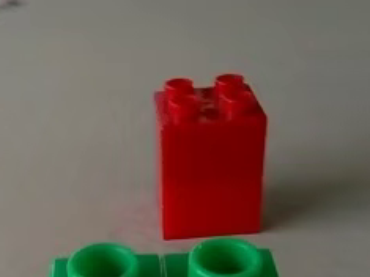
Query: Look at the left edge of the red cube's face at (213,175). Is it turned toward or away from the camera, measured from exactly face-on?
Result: toward
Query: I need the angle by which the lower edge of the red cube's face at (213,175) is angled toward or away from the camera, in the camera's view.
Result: 21° away
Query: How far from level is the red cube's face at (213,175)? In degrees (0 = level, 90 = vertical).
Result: 86°
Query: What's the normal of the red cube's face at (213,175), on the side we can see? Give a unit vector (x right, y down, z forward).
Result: (0.13, 0.30, -0.94)
